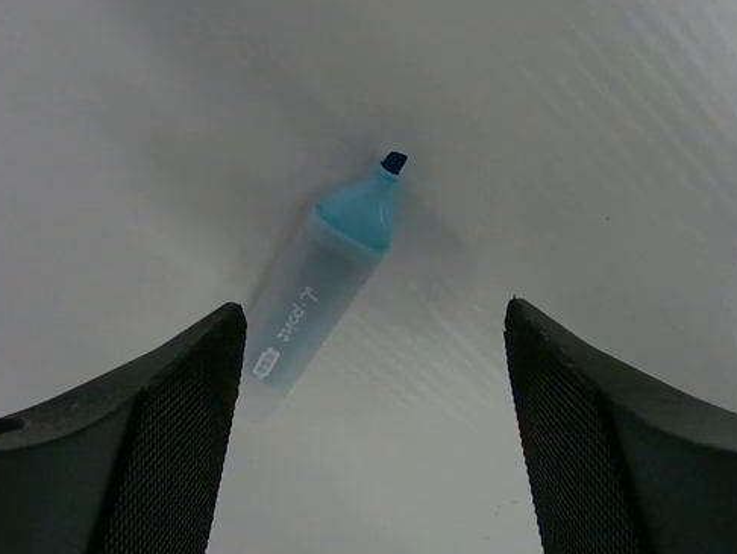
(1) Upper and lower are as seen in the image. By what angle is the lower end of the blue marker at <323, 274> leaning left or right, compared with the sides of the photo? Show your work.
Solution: Ends: lower <246, 403>; upper <397, 150>
Result: left by 31 degrees
